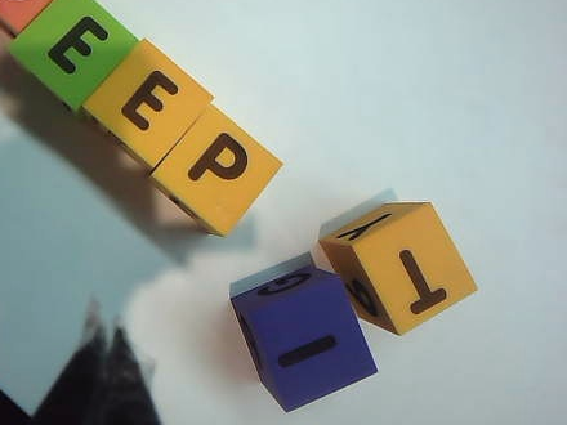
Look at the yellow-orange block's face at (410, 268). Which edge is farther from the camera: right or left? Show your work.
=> Normal (right, down, forward): [0.28, 0.00, -0.96]
Result: Right
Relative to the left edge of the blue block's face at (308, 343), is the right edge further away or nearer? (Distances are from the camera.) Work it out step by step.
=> Normal (right, down, forward): [0.28, 0.00, -0.96]
Result: Further away
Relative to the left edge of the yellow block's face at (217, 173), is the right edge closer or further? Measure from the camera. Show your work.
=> Normal (right, down, forward): [0.28, -0.01, -0.96]
Result: Further
